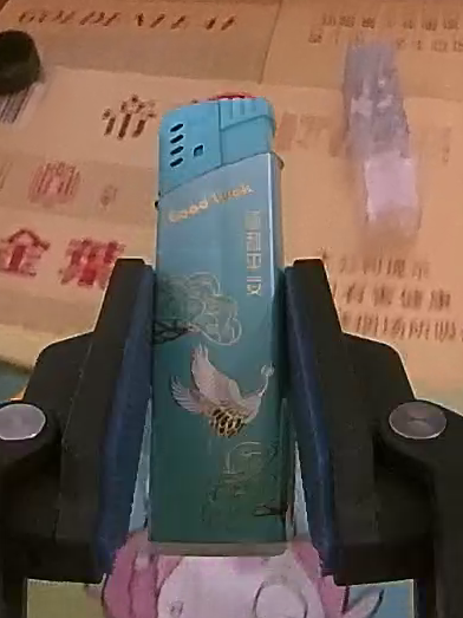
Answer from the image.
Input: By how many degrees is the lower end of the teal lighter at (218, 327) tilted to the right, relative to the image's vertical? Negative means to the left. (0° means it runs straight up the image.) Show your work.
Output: Ends: lower (214, 553); upper (221, 97)
Result: -1
